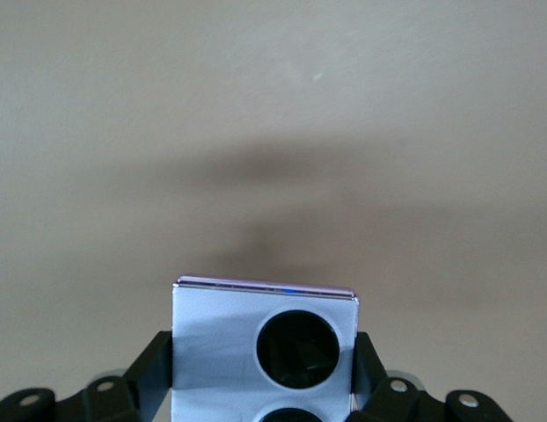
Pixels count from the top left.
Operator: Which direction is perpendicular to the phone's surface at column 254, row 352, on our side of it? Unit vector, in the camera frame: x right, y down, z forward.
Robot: x=-0.10, y=0.07, z=-0.99
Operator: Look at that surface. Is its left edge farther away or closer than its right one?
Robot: farther away
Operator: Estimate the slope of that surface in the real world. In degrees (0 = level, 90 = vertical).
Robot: 12 degrees
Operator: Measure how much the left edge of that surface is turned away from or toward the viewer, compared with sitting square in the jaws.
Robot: 4 degrees away
